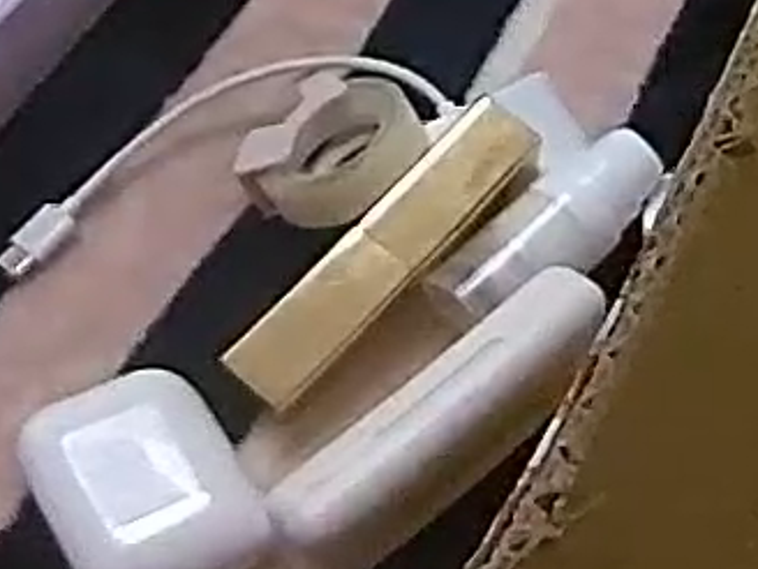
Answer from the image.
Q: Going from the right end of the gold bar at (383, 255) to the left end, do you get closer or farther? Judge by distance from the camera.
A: closer
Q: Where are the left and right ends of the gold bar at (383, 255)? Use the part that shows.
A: (244, 387) and (519, 118)
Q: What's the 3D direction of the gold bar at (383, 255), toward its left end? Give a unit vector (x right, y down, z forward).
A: (-0.69, 0.71, -0.16)
